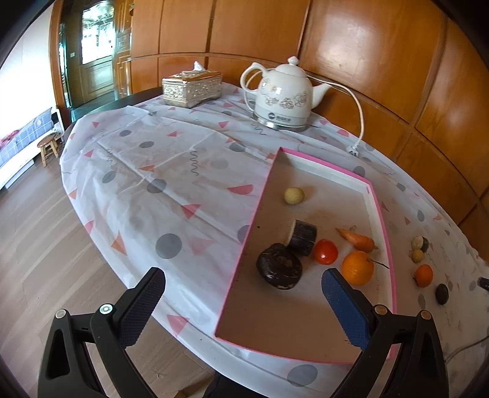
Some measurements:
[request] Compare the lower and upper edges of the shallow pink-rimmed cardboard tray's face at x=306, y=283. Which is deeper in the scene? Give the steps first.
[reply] Normal (right, down, forward): (0.14, -0.69, -0.71)
Result: the upper edge
